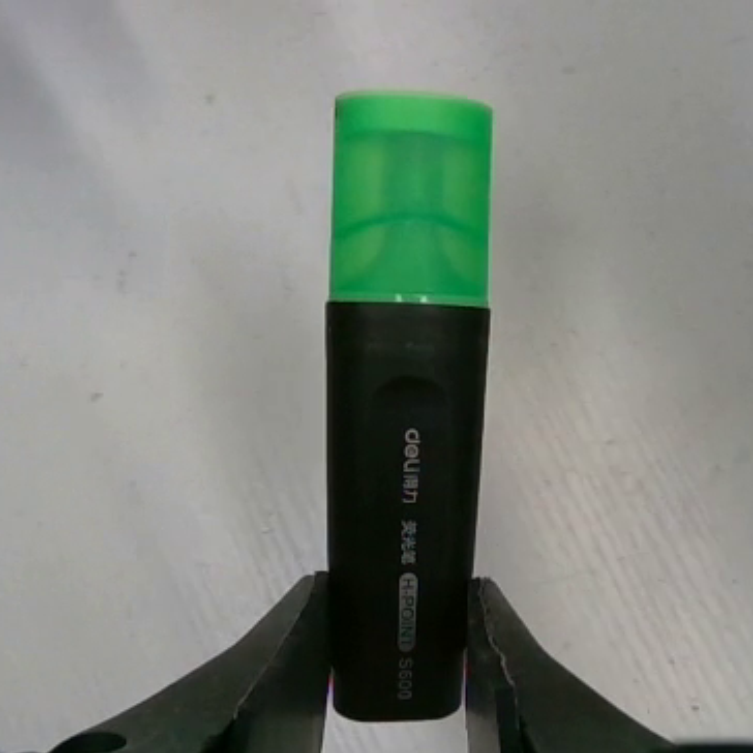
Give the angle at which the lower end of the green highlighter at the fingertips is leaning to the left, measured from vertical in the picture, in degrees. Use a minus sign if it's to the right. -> 3
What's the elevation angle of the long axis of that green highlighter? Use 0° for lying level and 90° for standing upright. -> 11°
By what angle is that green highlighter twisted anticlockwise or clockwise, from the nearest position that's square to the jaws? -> clockwise by 3°
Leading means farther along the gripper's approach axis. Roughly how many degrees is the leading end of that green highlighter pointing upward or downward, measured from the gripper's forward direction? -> up by 51°
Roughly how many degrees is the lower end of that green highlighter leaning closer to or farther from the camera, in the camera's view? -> farther by 7°
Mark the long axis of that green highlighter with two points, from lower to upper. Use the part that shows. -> (x=391, y=721) and (x=421, y=94)
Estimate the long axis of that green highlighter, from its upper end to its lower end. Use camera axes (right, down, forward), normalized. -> (-0.05, 1.00, 0.05)
